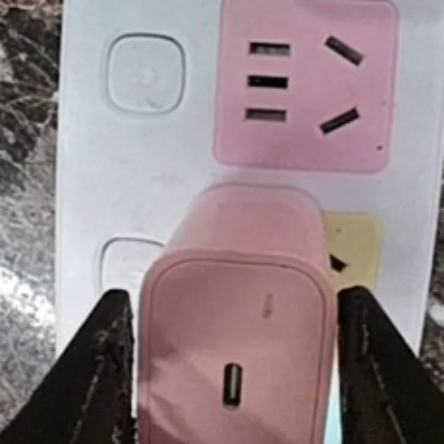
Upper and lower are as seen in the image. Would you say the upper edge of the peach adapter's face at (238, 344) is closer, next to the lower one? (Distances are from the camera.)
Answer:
Yes.
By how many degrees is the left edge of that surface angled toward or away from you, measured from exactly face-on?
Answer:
4° away from me.
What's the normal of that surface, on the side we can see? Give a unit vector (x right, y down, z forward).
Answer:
x=-0.09, y=0.27, z=-0.96
